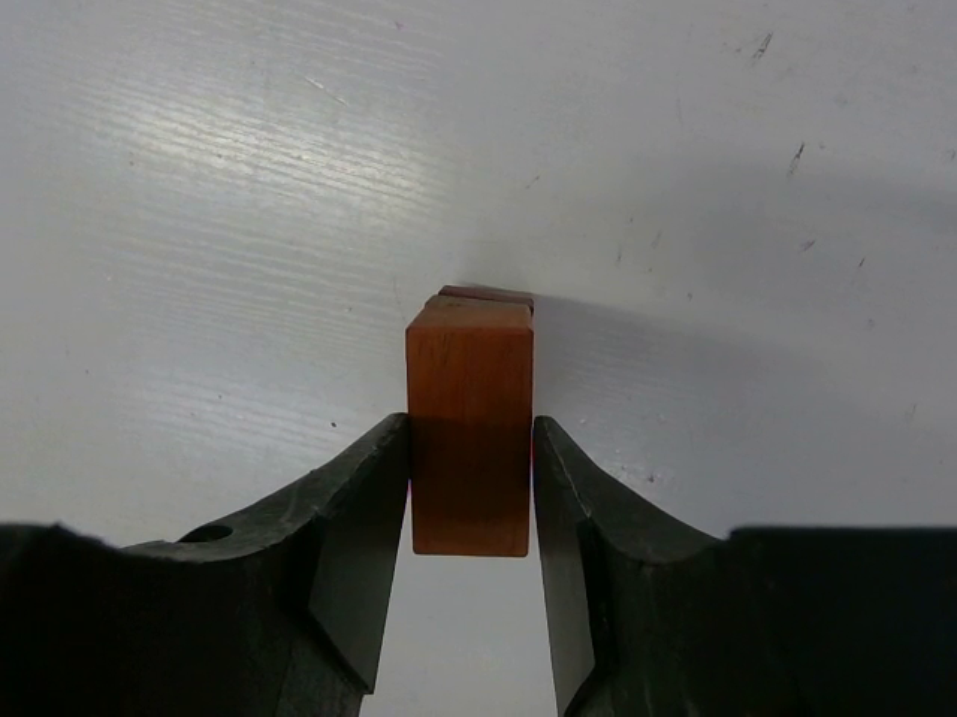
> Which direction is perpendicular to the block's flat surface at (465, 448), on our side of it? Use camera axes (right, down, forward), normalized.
x=-0.05, y=0.22, z=-0.97
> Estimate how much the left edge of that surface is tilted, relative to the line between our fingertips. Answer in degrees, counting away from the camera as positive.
1
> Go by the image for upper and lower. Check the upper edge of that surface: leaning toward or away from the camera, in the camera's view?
toward the camera
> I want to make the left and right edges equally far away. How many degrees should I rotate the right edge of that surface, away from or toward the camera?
turn it away from the camera by 5°
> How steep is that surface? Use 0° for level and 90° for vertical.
2°
